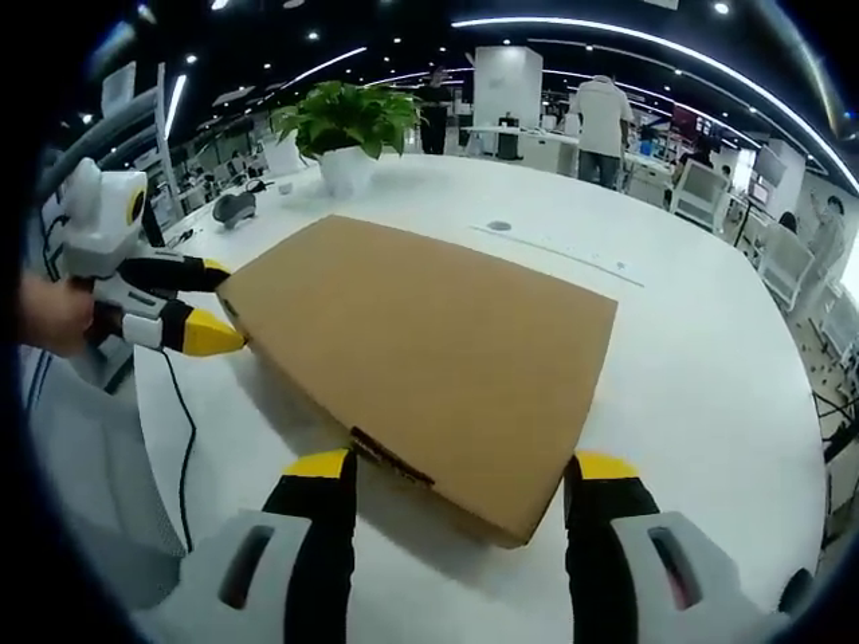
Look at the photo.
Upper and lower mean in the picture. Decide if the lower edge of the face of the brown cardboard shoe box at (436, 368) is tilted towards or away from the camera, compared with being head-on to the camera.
towards the camera

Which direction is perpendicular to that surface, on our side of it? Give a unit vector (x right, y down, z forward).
(-0.06, -0.71, -0.70)

